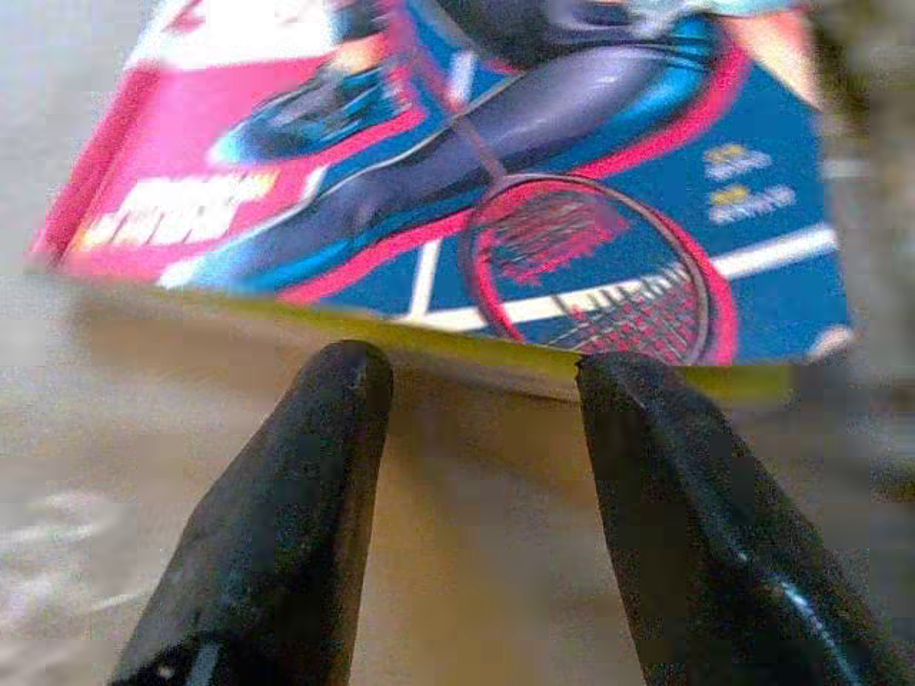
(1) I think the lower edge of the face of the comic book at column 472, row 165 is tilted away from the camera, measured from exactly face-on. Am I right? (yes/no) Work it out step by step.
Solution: Normal (right, down, forward): [-0.10, -0.37, -0.93]
Result: no
